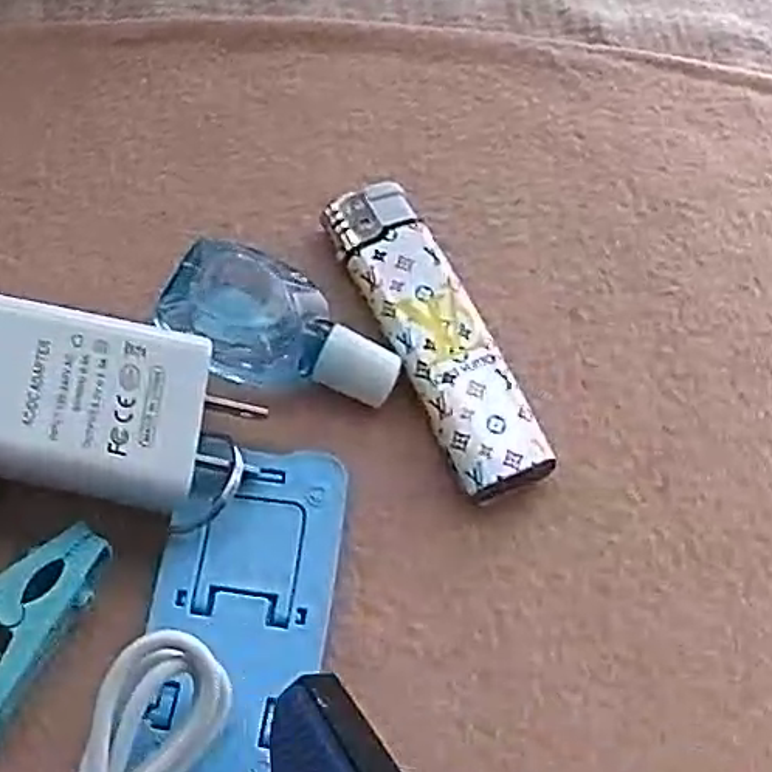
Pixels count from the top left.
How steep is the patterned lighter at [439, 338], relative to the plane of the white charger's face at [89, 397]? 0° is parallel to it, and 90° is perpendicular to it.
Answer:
19°
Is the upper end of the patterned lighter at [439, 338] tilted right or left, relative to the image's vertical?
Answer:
left
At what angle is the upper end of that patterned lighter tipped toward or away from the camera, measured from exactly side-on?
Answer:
24° away
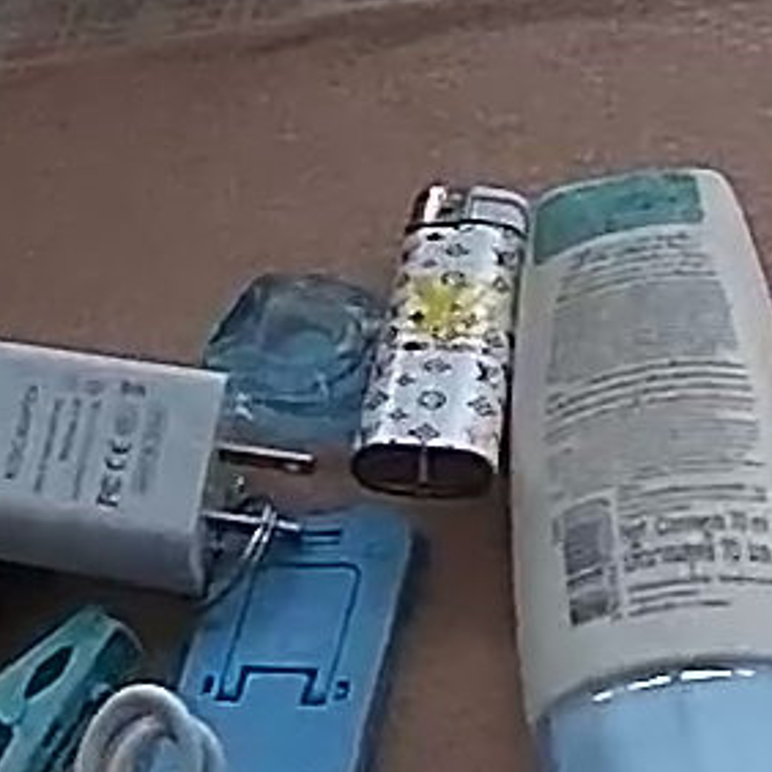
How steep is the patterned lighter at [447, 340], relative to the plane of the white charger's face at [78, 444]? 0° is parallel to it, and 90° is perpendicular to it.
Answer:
25°
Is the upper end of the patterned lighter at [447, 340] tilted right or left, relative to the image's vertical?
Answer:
right
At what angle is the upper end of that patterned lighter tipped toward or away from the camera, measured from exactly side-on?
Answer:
53° away
